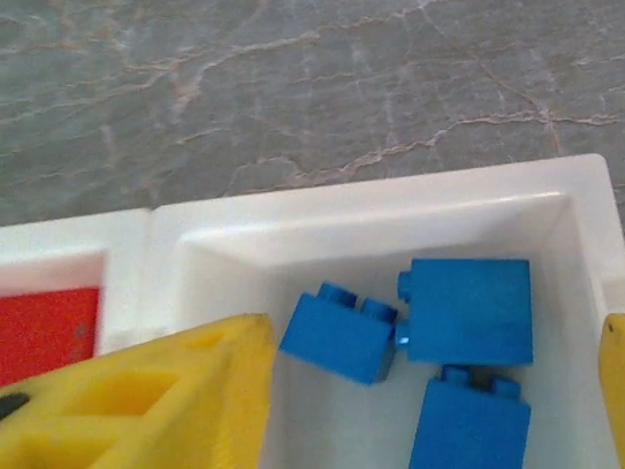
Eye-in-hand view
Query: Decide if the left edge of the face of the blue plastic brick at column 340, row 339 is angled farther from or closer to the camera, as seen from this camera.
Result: Farther.
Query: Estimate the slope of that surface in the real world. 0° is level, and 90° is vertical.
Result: 5°.
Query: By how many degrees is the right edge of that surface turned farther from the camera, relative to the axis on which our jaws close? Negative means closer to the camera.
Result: -3
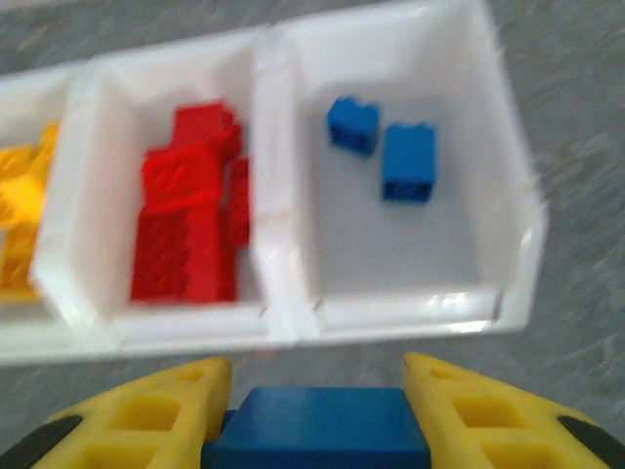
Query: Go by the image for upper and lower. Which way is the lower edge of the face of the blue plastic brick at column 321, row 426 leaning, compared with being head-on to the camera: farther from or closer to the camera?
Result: Closer.
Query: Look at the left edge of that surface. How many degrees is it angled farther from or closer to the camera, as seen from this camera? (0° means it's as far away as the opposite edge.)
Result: 1° farther.
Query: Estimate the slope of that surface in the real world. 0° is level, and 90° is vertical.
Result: 70°.
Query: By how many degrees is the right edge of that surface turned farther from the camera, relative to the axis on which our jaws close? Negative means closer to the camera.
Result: -1
